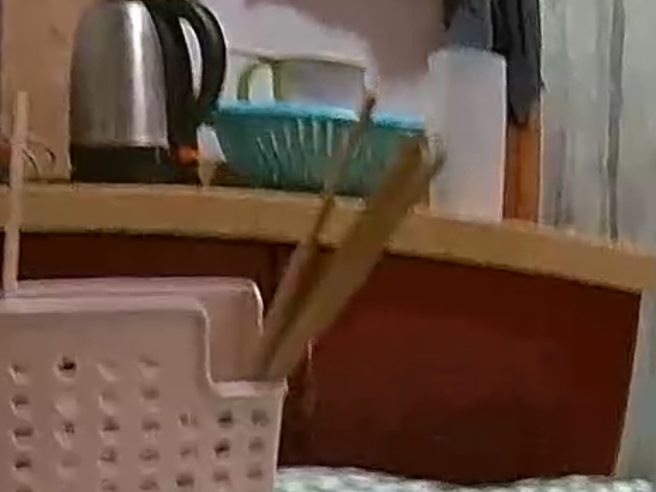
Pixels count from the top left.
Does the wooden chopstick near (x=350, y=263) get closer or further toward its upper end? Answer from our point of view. Closer.
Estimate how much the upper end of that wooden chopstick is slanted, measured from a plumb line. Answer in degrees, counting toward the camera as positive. 8
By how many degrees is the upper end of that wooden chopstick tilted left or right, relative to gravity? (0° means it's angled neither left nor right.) Right by 32 deg.
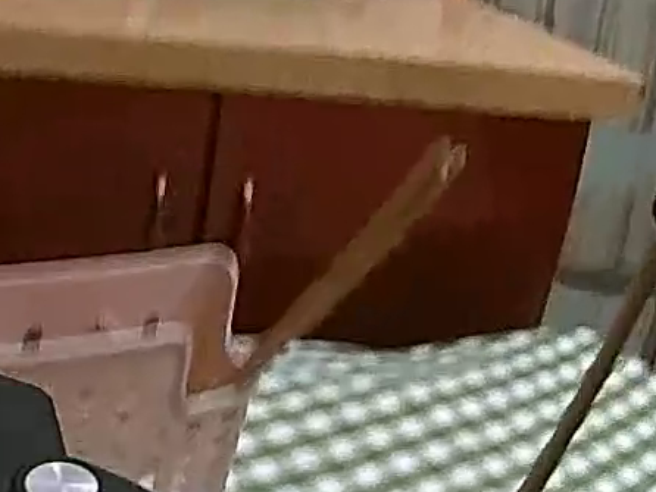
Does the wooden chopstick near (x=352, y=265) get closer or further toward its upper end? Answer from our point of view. Closer.
